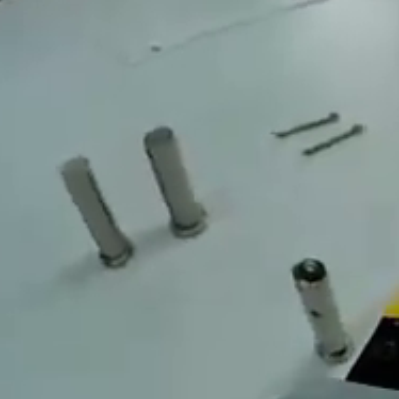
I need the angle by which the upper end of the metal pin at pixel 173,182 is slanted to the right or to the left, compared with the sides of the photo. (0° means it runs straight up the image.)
20° to the left
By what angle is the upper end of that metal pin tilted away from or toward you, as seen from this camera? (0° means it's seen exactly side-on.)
36° toward me
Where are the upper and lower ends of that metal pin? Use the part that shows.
156,128 and 194,235
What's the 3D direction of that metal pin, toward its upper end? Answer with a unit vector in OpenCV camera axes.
x=-0.26, y=-0.74, z=-0.62
